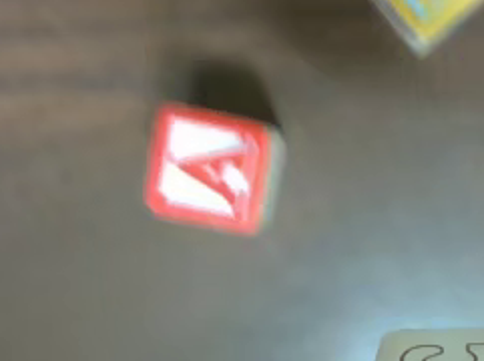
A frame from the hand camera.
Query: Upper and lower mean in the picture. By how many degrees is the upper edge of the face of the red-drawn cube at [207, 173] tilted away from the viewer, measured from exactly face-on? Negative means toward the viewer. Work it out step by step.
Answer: Normal (right, down, forward): x=-0.18, y=0.08, z=-0.98
Result: -4
